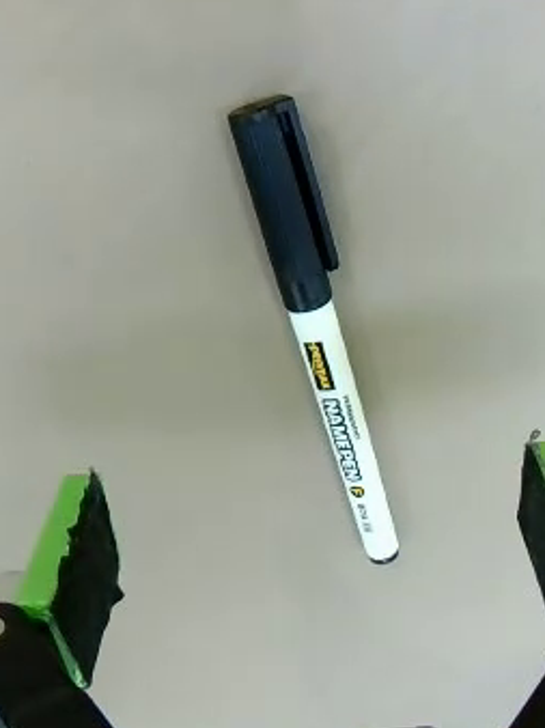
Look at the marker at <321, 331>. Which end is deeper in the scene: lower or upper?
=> the lower end
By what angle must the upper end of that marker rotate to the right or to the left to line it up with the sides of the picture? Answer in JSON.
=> {"turn": "right", "degrees": 15}
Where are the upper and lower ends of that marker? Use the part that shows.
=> <259, 100> and <380, 563>
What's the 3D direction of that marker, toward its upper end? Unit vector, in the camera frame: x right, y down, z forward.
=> [-0.25, -0.83, -0.50]
